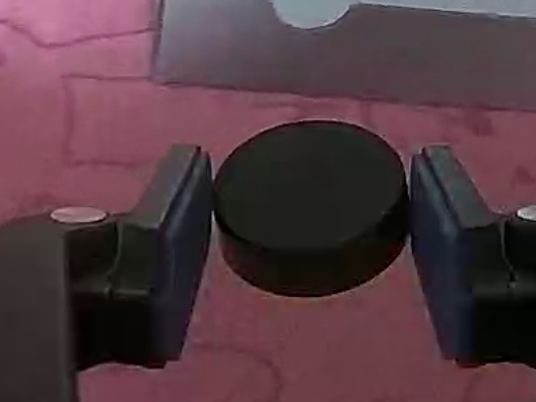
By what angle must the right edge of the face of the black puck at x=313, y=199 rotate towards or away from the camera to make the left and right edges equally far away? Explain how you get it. Normal (right, down, forward): [-0.08, -0.70, -0.71]
Result: Turn it 4° away from the camera
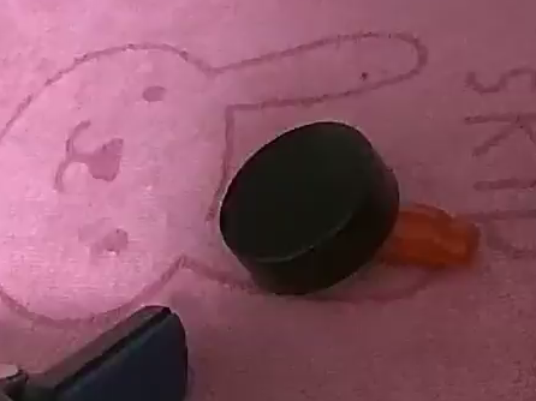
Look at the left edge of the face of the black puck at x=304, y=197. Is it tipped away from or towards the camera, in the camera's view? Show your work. Normal (right, down, forward): [-0.44, -0.60, -0.67]
Result: Away
